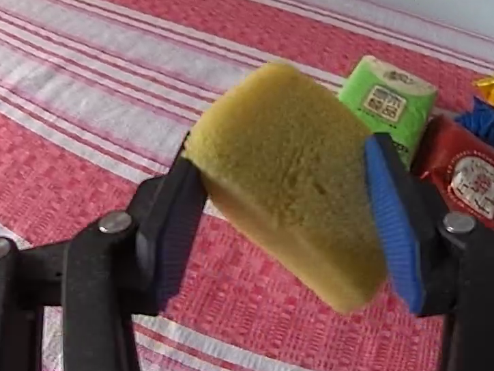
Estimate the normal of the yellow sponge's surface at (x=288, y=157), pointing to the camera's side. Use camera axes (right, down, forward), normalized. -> x=0.18, y=-0.30, z=-0.94
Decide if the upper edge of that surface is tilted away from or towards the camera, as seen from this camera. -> Away from the camera.
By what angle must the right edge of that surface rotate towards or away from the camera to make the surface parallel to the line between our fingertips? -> Turn it 15 deg towards the camera.
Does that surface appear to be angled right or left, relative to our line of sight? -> Right.
